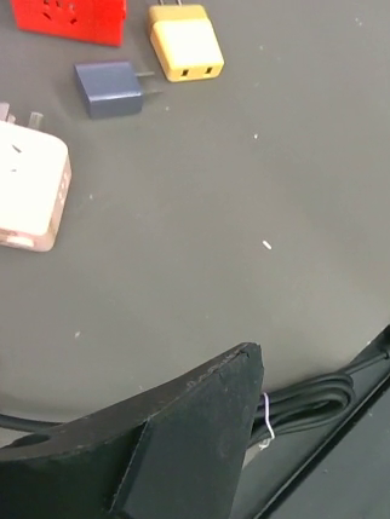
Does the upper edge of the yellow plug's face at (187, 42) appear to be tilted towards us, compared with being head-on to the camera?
No.
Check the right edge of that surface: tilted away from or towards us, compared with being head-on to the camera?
Away.
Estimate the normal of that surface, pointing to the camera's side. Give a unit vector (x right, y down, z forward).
(0.19, -0.16, -0.97)
